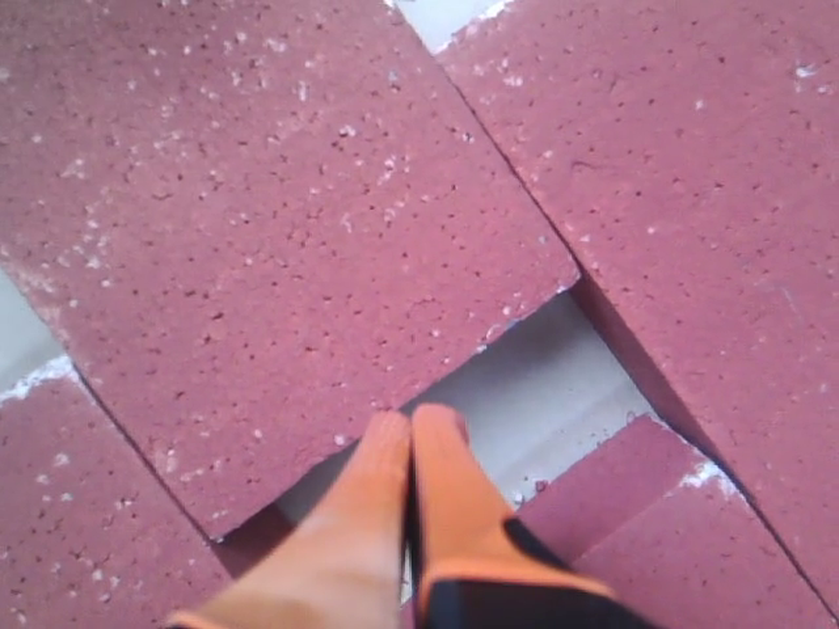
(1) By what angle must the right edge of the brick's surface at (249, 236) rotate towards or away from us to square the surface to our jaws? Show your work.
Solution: Normal (right, down, forward): [0.00, 0.10, -1.00]
Line between the fingertips: [1.00, 0.02, 0.02]
Result: Turn it away from us by 1°.
